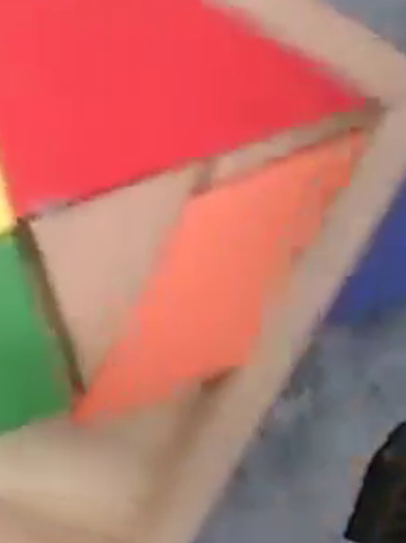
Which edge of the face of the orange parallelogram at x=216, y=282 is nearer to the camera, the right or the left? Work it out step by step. Normal (right, down, forward): (0.39, 0.22, -0.89)
Result: Left.
